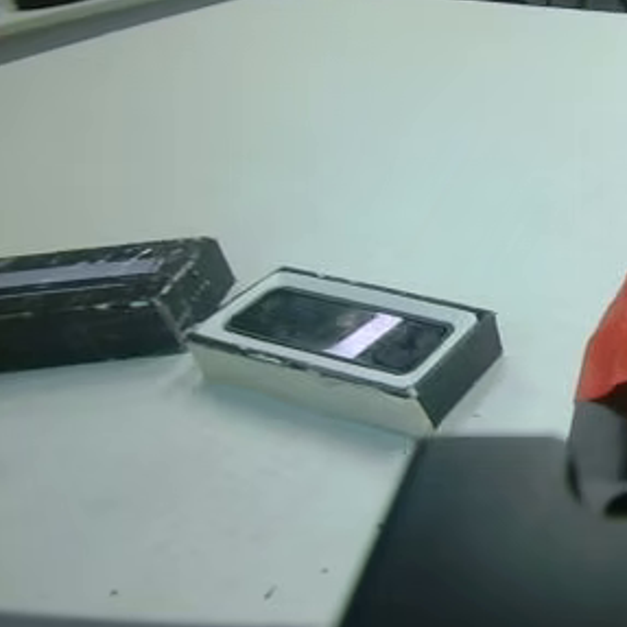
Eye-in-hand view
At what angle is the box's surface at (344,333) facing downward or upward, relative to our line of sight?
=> up by 55°
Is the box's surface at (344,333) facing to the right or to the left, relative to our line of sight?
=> left
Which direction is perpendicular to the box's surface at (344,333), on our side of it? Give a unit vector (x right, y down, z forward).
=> [-0.32, -0.80, -0.51]
